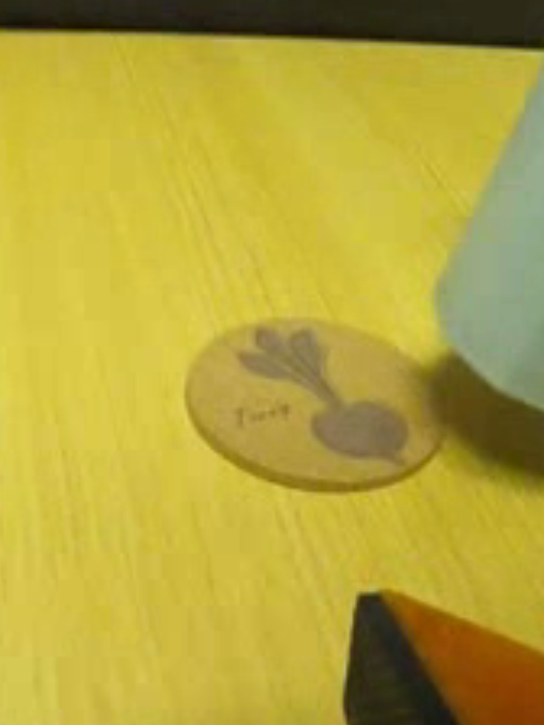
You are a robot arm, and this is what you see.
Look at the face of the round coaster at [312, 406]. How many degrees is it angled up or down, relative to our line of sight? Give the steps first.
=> Normal (right, down, forward): x=0.18, y=-0.73, z=-0.65
Result: 46 degrees up
